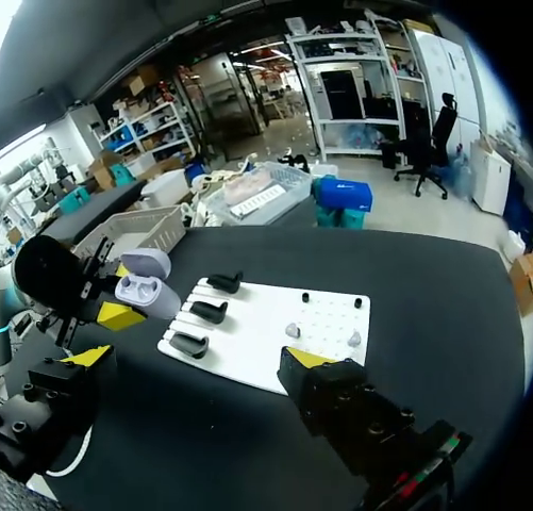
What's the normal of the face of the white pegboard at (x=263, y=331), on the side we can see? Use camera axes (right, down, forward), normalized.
[-0.19, -0.74, -0.64]
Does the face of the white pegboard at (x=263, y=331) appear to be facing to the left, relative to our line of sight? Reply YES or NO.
YES
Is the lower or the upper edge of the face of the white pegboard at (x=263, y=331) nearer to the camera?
the lower edge
